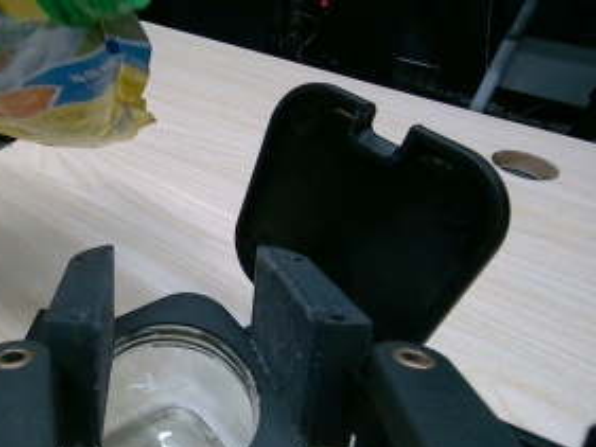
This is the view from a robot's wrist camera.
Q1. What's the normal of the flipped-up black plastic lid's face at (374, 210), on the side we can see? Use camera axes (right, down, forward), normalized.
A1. (-0.68, 0.16, -0.71)

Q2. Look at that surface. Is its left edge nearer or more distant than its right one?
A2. more distant

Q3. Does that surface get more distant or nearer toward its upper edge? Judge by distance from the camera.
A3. nearer

